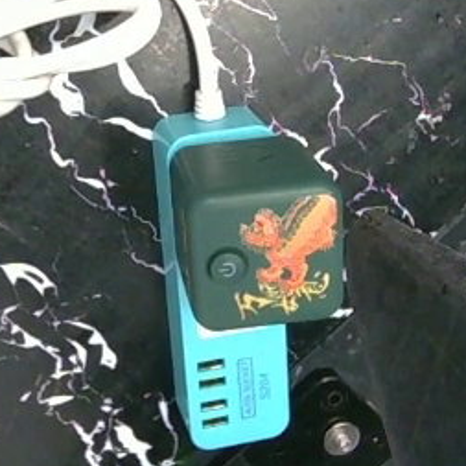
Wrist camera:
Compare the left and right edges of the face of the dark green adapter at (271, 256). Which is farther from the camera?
Right.

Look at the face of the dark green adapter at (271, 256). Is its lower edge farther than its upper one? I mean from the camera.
Yes.

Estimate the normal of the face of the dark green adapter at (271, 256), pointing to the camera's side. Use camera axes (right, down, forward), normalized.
x=0.18, y=0.41, z=-0.89

